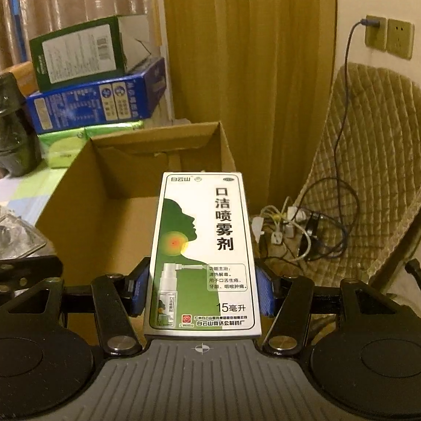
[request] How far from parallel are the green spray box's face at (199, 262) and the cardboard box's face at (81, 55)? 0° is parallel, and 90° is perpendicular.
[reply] 83°
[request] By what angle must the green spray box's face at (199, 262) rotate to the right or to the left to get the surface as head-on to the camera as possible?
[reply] turn it right by 2°
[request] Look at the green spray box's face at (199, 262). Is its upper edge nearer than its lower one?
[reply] nope
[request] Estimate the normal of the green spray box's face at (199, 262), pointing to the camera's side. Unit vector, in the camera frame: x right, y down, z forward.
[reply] [0.01, -0.67, -0.74]
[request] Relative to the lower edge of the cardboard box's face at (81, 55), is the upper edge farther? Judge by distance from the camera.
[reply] nope
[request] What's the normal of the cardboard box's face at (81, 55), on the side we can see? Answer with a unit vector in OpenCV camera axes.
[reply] [0.01, 0.66, -0.75]
